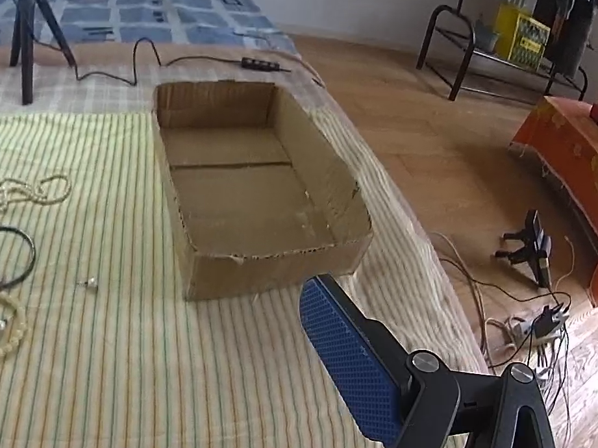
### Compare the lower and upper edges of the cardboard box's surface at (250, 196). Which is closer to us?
lower

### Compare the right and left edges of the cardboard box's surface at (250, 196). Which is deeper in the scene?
right

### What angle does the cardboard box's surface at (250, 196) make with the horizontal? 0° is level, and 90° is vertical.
1 degree

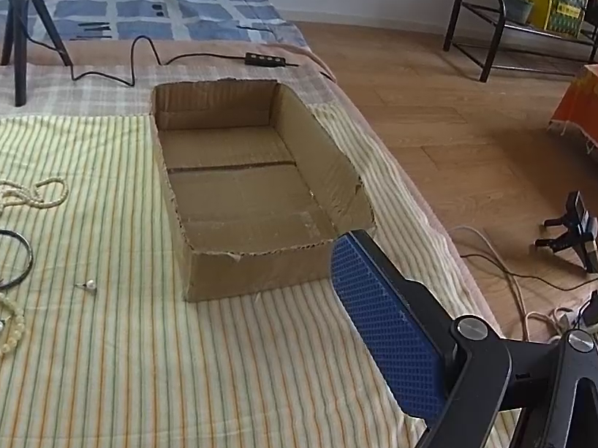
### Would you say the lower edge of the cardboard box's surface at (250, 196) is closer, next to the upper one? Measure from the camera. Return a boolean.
true

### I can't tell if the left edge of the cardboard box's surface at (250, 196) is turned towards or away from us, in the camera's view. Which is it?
towards

